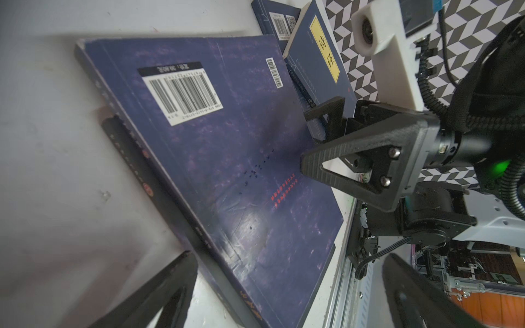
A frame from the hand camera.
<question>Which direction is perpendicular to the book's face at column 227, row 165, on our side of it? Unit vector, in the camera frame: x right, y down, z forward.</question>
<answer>(0.67, -0.20, -0.71)</answer>
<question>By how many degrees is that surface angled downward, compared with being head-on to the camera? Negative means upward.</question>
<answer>-13</answer>
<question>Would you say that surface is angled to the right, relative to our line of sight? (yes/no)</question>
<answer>yes</answer>
